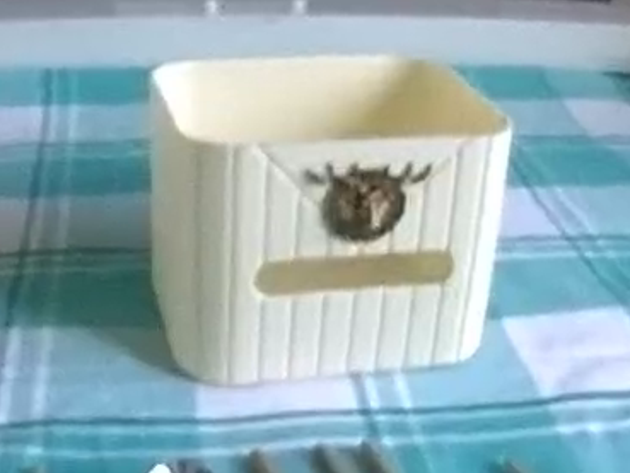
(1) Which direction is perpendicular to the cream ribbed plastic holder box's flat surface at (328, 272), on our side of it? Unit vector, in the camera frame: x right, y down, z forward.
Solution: x=0.26, y=0.45, z=-0.85
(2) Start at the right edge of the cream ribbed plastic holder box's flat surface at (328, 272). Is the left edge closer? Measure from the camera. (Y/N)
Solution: Y
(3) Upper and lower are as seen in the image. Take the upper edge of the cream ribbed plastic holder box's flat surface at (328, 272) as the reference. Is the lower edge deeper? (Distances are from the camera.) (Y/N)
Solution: Y
